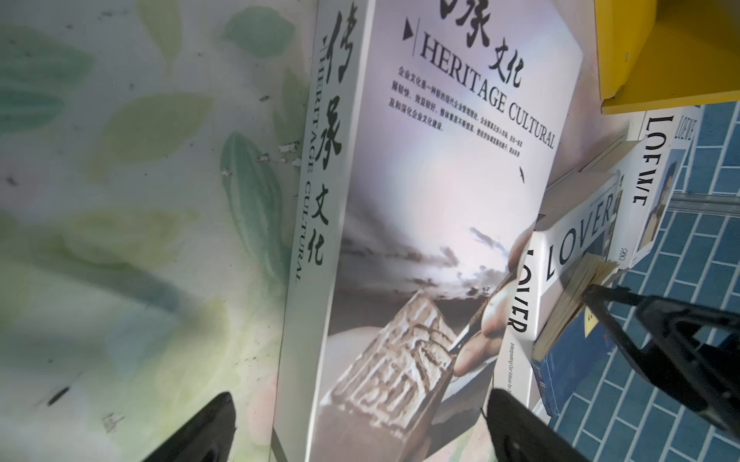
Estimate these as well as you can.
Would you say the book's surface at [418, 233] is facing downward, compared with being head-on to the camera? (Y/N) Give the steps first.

Normal (right, down, forward): (0.60, 0.20, -0.77)
Result: Y

